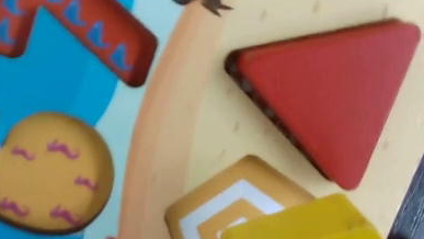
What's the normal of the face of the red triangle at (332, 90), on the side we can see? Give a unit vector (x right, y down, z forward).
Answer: (0.17, 0.14, -0.97)
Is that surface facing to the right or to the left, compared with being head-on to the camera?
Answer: Right.
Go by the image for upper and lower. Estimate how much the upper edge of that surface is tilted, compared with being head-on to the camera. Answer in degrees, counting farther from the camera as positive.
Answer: -6
